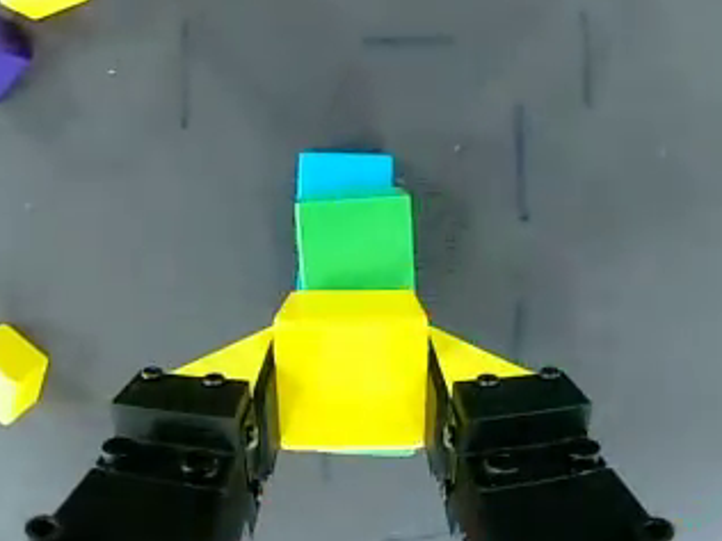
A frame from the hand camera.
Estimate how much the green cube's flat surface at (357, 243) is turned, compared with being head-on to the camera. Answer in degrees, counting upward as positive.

-12

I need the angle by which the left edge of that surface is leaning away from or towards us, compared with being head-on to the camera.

towards by 3°

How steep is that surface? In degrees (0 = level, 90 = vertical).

3°

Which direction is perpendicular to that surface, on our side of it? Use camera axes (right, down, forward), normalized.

[0.06, 0.26, -0.96]

